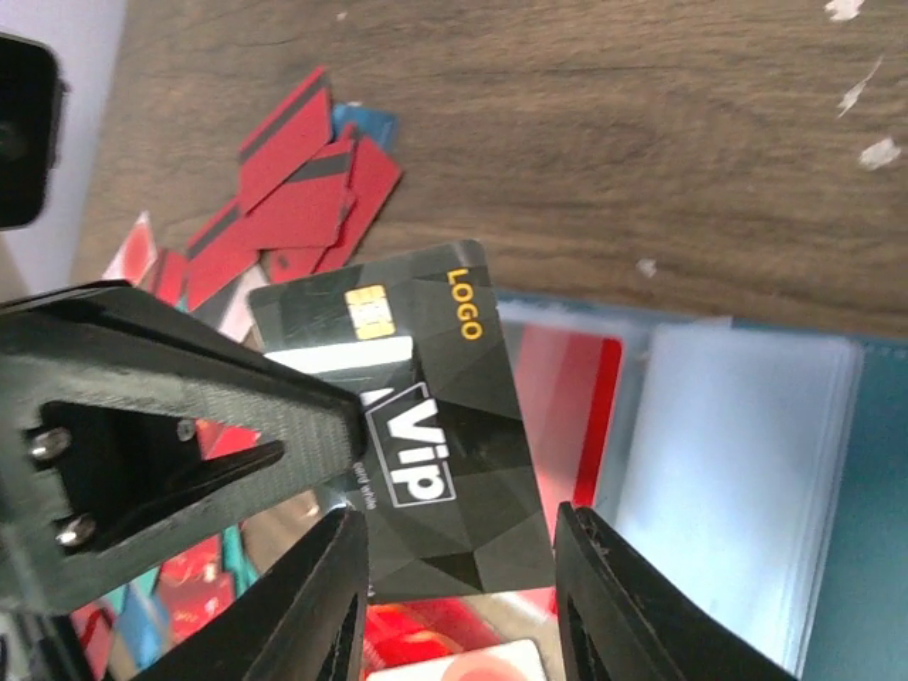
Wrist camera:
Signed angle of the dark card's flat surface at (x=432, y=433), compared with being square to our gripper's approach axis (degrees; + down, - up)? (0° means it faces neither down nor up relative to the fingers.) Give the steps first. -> Normal (right, down, forward): x=-0.13, y=0.29, z=-0.95
Fingers: x=0.01, y=-0.42, z=0.91
Result: -8
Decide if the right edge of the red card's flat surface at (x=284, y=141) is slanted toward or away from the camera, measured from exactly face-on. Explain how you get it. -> Normal (right, down, forward): x=-0.63, y=-0.16, z=-0.76
Result: Toward
